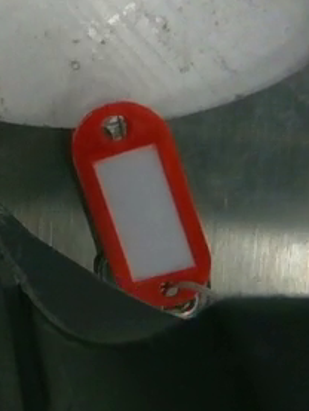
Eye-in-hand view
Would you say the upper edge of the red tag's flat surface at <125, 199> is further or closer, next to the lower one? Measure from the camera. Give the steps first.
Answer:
Normal (right, down, forward): (0.26, 0.24, -0.94)
Result: Closer.
